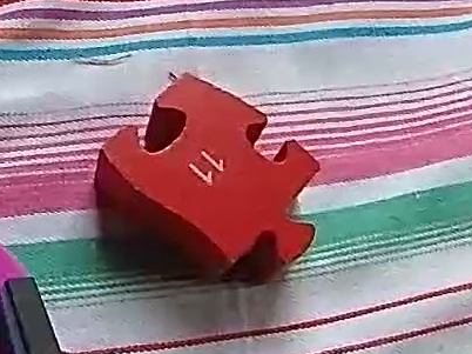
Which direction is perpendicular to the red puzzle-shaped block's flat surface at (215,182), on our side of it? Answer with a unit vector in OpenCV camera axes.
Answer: x=0.27, y=-0.41, z=-0.87
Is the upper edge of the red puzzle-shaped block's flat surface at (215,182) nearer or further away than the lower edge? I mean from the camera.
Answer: Further away.
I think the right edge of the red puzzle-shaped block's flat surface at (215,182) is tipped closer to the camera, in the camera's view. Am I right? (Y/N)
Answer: N
